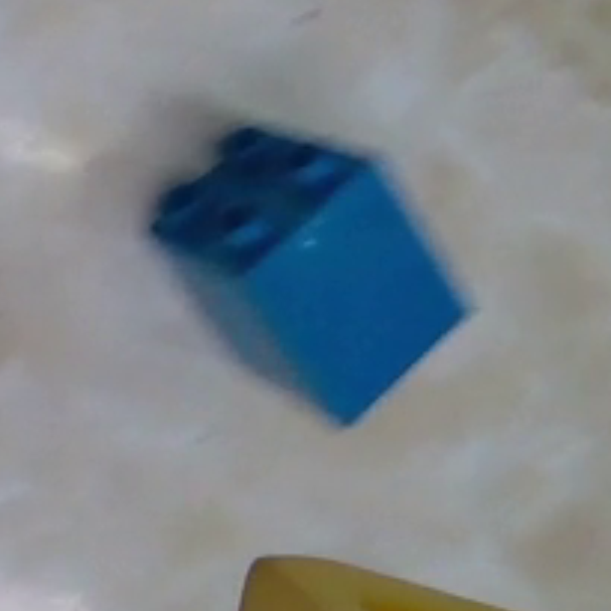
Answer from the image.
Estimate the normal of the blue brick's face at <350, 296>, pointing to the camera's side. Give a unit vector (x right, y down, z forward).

[0.58, 0.29, -0.76]

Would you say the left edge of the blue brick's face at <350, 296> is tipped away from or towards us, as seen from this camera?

Towards us.

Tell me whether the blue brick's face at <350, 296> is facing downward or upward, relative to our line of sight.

Downward.

